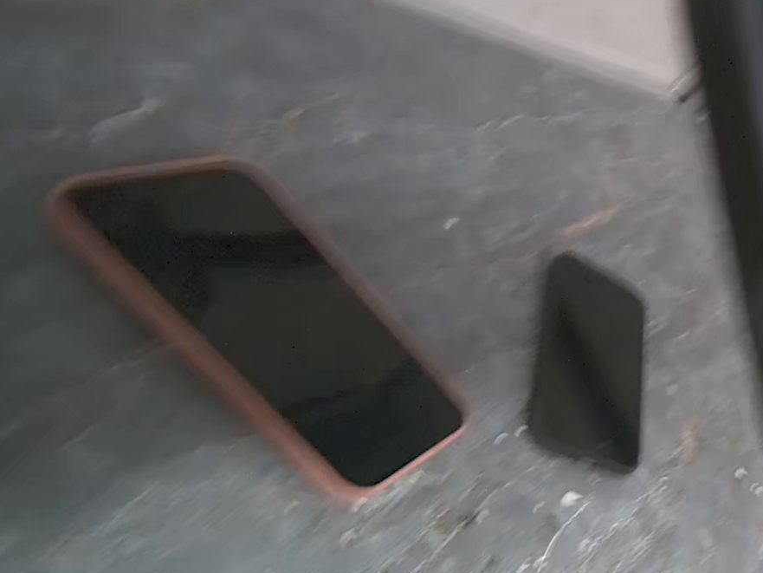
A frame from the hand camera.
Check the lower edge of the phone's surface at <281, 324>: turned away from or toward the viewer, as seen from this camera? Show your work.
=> Normal (right, down, forward): (0.34, -0.55, -0.76)
Result: toward the viewer
